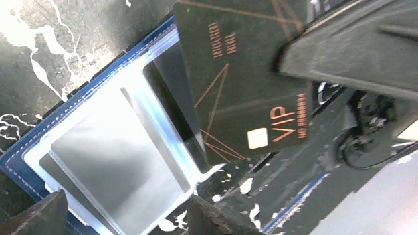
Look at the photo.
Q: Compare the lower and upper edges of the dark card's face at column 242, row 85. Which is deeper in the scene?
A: lower
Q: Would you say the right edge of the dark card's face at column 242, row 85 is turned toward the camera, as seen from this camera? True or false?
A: false
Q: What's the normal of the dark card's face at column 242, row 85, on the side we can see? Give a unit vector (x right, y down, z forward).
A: x=0.13, y=0.43, z=-0.90
